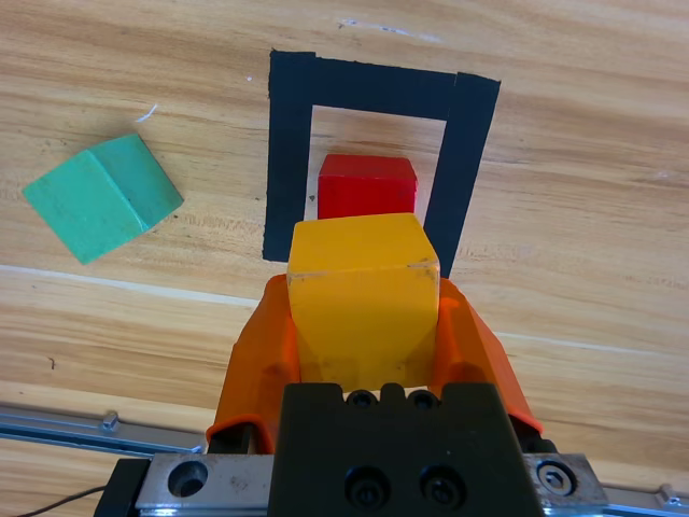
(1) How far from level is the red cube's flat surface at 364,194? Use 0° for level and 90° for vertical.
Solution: 0°.
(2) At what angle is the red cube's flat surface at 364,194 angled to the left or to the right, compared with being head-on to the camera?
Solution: 1° to the left.
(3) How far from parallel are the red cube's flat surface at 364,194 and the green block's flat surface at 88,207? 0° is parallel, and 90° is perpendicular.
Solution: 2°.
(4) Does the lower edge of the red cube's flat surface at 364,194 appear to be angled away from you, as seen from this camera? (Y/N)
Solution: Y
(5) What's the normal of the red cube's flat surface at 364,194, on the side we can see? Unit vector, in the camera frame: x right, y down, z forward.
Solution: [-0.06, 0.43, -0.90]
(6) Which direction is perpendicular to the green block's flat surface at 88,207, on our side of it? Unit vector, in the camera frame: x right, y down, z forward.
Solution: [-0.05, 0.41, -0.91]
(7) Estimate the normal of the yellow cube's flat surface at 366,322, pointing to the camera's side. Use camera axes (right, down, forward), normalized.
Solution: [0.05, 0.39, -0.92]
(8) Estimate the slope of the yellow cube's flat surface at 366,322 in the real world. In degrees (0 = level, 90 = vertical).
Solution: 6°.
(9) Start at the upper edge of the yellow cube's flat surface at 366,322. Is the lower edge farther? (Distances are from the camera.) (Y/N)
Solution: Y
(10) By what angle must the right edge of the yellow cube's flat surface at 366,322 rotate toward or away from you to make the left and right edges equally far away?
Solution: Turn it 6° toward me.
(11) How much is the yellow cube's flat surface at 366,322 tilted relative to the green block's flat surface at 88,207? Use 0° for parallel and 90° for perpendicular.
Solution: 6°.
